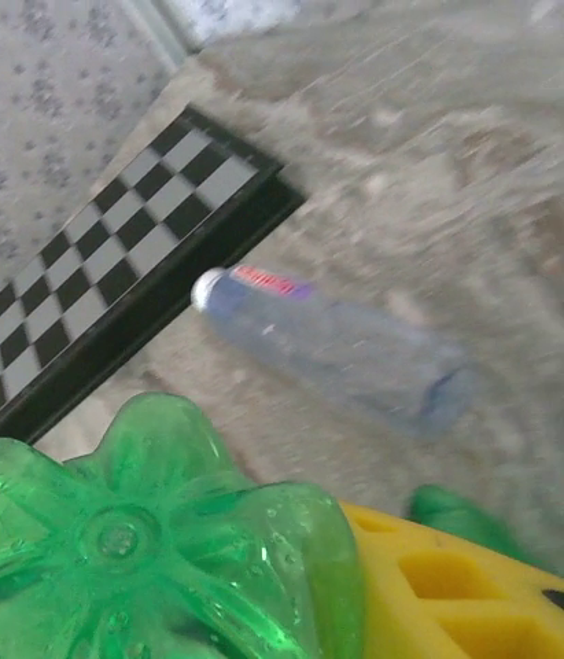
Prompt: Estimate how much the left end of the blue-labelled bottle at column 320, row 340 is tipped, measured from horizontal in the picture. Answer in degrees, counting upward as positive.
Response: 25

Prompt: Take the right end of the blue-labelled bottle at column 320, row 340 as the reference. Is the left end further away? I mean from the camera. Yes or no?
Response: Yes.

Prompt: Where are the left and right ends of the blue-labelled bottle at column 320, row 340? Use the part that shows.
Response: column 196, row 282 and column 465, row 409

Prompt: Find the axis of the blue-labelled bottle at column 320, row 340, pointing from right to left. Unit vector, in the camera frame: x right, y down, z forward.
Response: x=-0.75, y=-0.38, z=0.54

